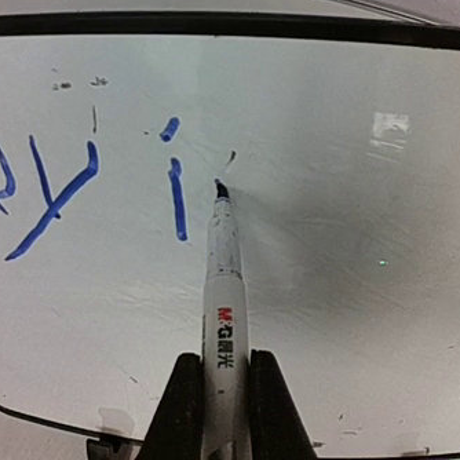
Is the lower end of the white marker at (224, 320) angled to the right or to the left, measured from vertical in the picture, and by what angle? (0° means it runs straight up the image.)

0 degrees

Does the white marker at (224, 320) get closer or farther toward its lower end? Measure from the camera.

Closer

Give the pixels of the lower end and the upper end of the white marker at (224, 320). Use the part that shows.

(225, 459) and (223, 181)

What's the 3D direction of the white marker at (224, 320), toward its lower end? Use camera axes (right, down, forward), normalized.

[0.01, 0.65, -0.76]

